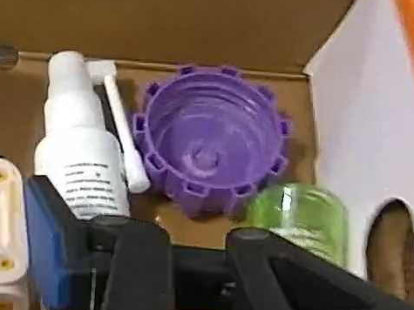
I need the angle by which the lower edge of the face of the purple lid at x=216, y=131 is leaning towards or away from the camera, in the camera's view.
towards by 32°
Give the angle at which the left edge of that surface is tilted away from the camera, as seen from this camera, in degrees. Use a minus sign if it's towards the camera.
-12
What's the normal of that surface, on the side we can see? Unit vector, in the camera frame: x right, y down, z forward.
x=0.17, y=-0.49, z=-0.85
